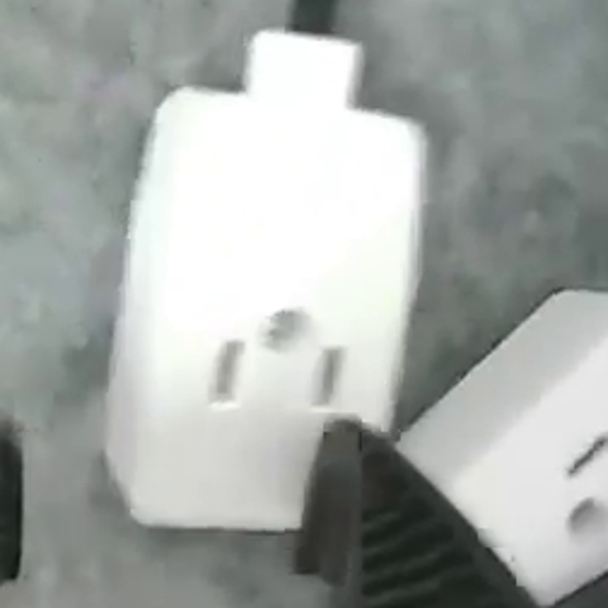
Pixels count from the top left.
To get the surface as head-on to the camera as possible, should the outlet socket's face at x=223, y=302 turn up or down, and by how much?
Turn it 10 degrees up.
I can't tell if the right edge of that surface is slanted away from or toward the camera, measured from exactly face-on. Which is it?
Away.
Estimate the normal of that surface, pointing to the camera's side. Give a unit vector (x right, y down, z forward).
(0.30, 0.18, -0.94)
